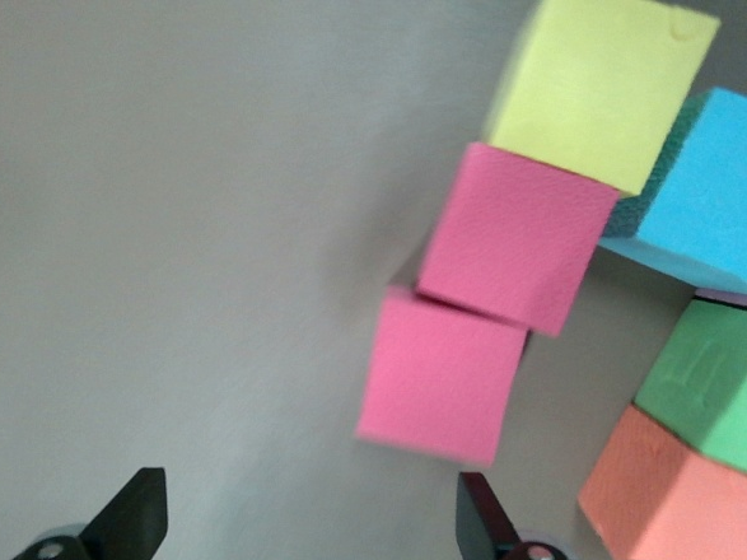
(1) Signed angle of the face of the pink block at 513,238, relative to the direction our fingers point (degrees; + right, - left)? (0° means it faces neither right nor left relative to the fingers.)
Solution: -8
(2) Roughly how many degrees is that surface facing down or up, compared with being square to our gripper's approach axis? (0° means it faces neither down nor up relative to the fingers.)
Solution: 5° down.
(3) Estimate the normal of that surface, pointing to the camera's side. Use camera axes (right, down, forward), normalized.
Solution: (-0.07, 0.11, -0.99)
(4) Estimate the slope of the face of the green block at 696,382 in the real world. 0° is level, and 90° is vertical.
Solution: 88°.
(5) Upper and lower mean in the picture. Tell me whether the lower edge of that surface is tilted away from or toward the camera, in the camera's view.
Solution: Toward.
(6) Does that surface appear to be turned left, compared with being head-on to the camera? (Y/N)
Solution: Y
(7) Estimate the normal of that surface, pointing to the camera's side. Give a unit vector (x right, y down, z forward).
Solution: (-0.91, -0.40, -0.02)
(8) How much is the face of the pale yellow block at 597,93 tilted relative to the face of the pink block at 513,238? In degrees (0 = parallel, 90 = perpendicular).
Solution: 5°.
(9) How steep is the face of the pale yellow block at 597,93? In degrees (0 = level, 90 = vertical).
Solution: 5°.
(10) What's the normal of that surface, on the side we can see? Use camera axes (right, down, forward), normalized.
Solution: (-0.11, 0.18, -0.98)
